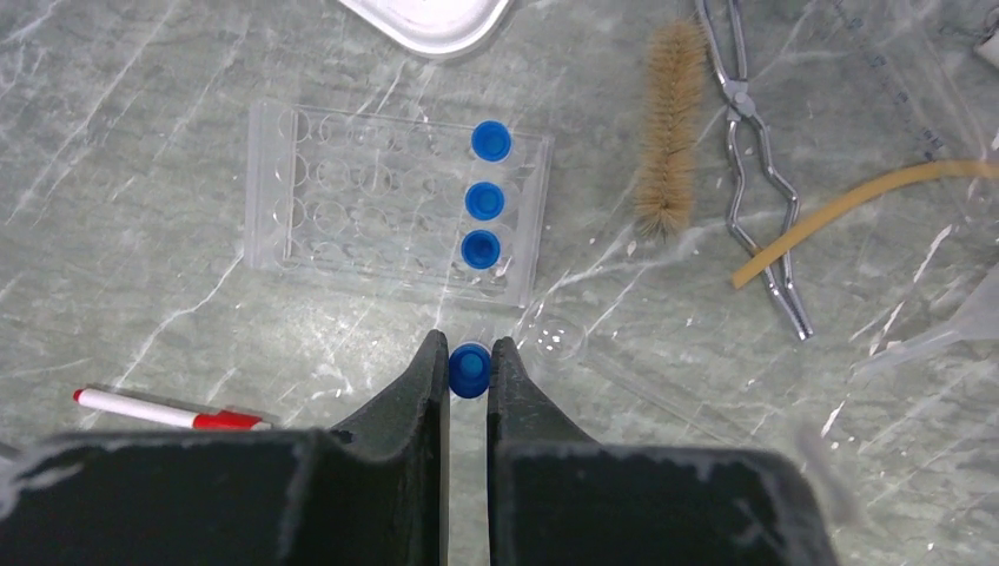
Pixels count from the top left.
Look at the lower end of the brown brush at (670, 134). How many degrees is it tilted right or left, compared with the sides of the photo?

Left by 7 degrees

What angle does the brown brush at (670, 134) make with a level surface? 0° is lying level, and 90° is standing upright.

1 degree

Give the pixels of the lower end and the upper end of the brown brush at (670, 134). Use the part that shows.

(657, 236) and (684, 20)

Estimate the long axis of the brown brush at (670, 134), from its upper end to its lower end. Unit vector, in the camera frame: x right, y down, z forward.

[-0.07, 0.98, 0.17]

